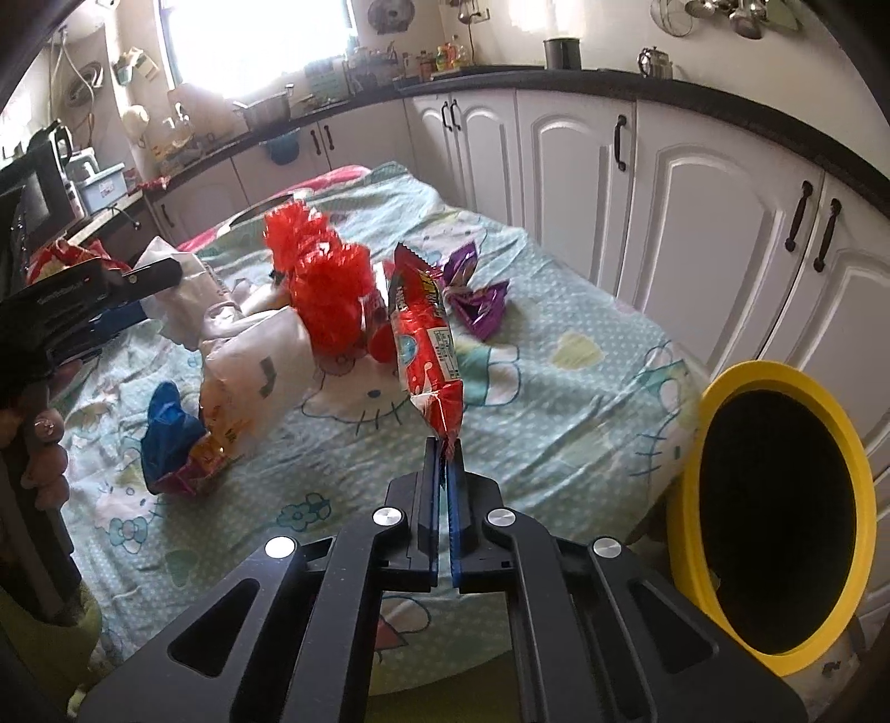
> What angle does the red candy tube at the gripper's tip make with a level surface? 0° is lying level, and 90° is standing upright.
7 deg
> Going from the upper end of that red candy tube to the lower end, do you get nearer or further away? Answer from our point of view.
nearer
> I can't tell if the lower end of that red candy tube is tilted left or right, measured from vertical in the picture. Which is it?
right
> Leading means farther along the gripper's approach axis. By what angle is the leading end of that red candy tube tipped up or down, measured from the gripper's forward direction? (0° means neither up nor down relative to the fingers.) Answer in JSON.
{"direction": "up", "degrees": 40}
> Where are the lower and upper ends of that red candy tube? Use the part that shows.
(448, 457) and (403, 242)
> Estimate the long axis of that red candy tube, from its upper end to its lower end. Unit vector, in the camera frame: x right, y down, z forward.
[0.20, 0.79, -0.58]
